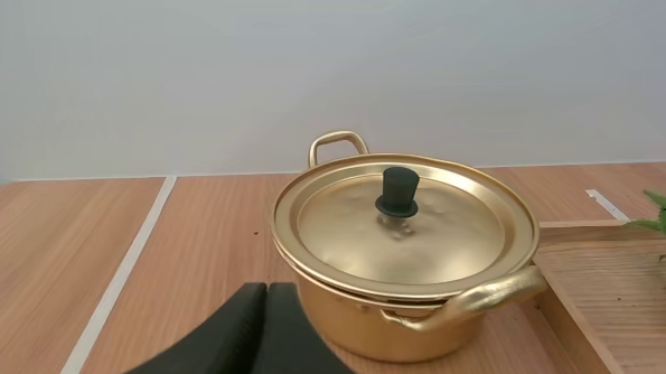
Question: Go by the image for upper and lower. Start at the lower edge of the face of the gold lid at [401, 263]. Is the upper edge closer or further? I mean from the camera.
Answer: Further

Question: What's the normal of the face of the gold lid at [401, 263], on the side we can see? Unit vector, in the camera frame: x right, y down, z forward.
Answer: x=-0.02, y=-0.88, z=-0.47

